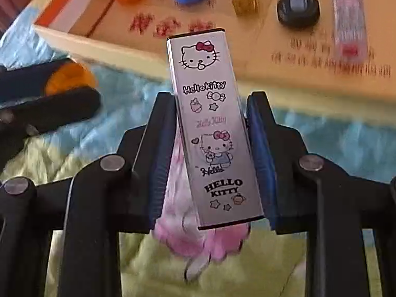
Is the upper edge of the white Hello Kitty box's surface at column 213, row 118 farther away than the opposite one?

yes

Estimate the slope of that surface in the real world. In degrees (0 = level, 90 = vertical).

19 degrees

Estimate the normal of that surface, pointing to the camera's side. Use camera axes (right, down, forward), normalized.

[-0.06, -0.15, -0.99]

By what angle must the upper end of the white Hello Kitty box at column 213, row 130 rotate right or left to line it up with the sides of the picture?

turn it right by 12 degrees

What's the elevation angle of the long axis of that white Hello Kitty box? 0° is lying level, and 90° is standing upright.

15 degrees

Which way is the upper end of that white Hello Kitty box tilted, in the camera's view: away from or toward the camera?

away

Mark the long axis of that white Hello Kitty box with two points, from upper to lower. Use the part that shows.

column 192, row 32 and column 235, row 227

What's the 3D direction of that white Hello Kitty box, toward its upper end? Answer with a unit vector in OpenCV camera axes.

[-0.19, -0.97, 0.15]

